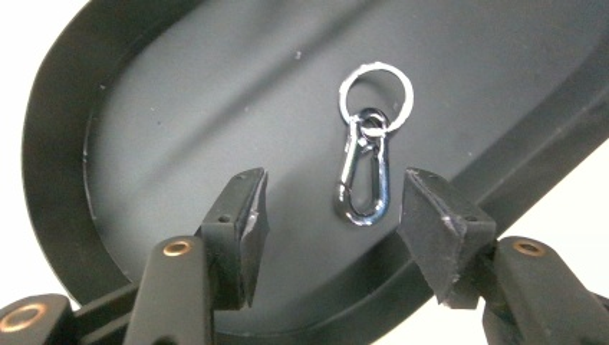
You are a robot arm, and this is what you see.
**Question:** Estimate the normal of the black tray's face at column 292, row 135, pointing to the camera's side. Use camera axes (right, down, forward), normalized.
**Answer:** [0.06, -0.09, -0.99]

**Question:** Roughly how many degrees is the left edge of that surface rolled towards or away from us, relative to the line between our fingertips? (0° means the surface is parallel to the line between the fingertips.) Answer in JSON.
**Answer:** {"direction": "towards", "degrees": 3}

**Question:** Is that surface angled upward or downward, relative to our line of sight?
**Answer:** Up

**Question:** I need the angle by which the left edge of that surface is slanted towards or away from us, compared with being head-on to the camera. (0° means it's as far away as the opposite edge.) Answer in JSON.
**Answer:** {"direction": "towards", "degrees": 1}

